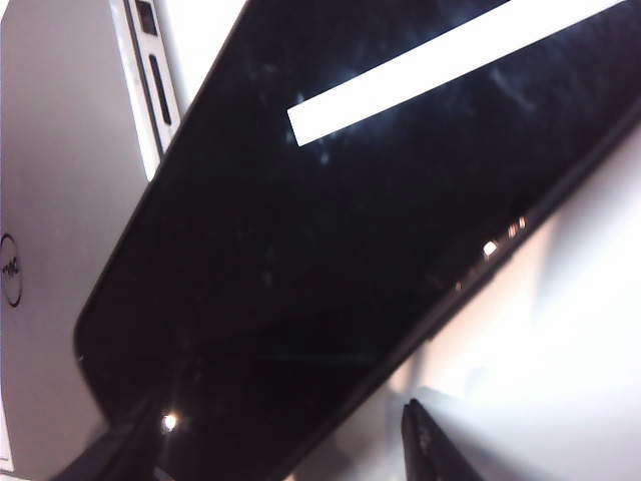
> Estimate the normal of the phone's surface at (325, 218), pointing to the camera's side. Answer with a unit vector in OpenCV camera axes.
[-0.52, 0.04, -0.85]
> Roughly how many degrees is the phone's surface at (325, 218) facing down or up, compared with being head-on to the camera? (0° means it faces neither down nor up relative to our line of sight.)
0°
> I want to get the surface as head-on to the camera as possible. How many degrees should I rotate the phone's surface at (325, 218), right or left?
Turn it 31° right
